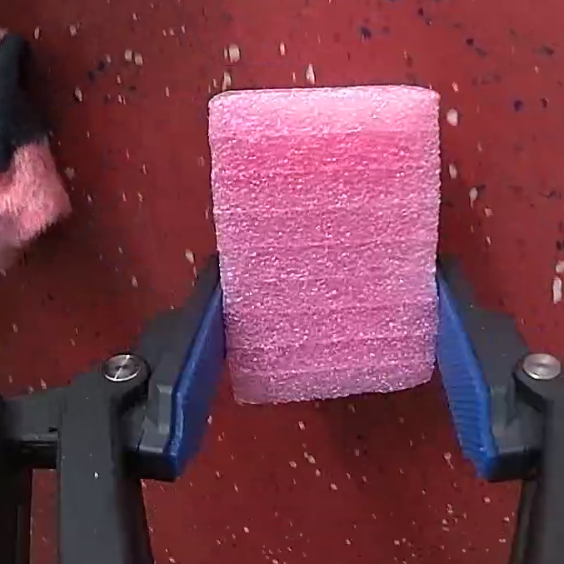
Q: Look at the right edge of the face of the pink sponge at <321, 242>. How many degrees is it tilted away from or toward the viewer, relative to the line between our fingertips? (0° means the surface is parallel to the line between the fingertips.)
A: Away by 3°.
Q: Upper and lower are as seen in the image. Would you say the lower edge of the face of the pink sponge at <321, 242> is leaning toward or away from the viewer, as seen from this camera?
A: Away.
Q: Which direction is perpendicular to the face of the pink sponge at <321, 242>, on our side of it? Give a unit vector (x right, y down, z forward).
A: [-0.03, 0.33, -0.94]
